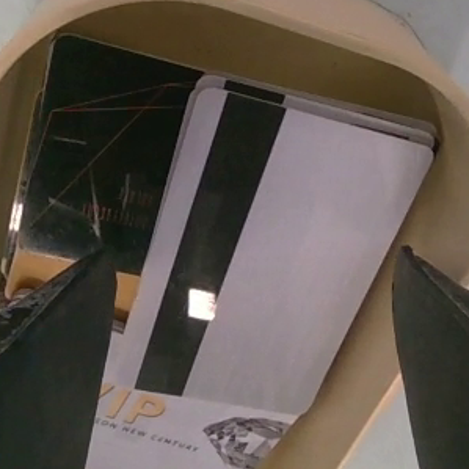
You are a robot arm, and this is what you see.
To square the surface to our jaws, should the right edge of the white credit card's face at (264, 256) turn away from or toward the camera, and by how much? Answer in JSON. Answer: {"turn": "toward", "degrees": 2}
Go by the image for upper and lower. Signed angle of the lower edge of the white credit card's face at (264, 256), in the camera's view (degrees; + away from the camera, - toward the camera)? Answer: 35
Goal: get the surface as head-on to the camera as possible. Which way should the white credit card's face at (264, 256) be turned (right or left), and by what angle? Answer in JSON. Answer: {"turn": "left", "degrees": 4}
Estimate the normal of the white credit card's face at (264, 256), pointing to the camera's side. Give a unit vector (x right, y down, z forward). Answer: (0.02, 0.55, -0.84)
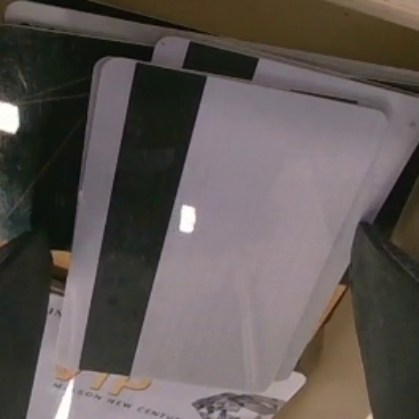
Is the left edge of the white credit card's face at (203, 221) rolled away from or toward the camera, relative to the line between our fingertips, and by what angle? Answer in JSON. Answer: {"direction": "none", "degrees": 0}
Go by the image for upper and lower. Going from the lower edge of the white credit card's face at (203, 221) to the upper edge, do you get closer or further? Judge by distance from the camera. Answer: Closer
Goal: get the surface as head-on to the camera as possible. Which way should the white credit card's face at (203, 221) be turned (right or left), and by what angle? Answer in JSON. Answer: {"turn": "none", "degrees": 0}
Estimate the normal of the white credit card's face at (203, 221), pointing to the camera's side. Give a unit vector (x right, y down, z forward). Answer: (0.00, 0.63, -0.78)
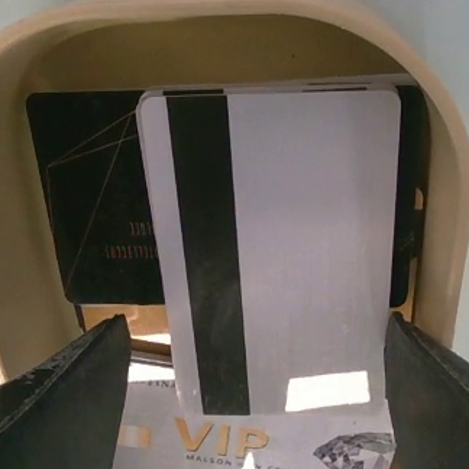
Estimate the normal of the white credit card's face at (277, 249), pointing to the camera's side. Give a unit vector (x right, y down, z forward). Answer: (-0.11, 0.46, -0.88)
